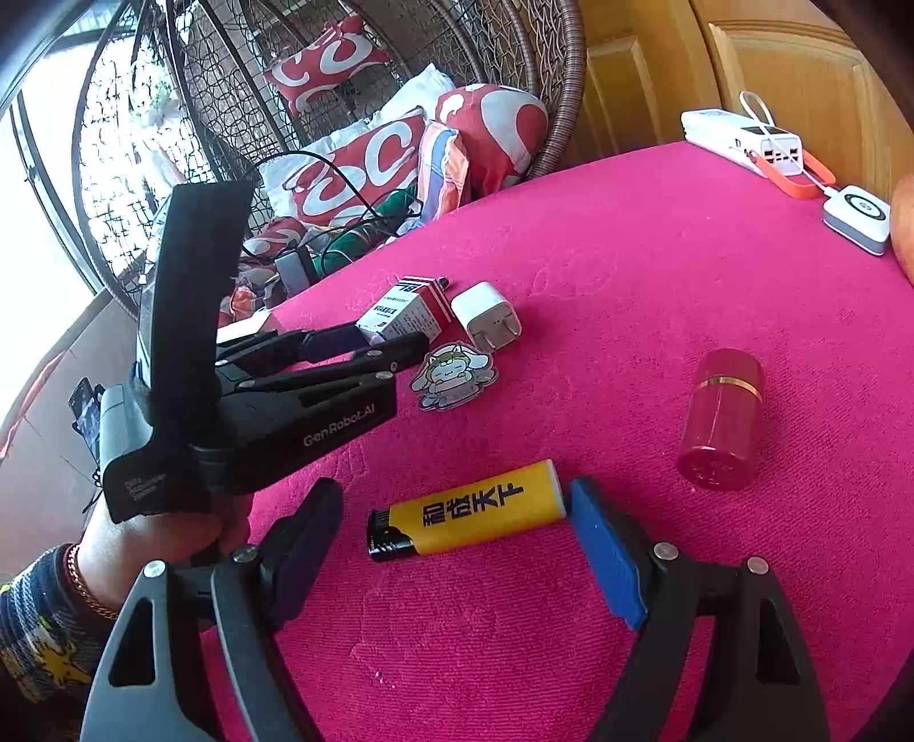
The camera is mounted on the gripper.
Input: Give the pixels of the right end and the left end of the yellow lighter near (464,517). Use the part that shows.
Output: (561,489) and (365,538)
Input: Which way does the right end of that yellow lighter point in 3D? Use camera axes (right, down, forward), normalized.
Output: x=0.93, y=-0.33, z=-0.18
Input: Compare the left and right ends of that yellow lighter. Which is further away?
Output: Left
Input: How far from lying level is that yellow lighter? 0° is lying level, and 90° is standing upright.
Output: 4 degrees
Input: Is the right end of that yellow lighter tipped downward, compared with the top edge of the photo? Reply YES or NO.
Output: NO
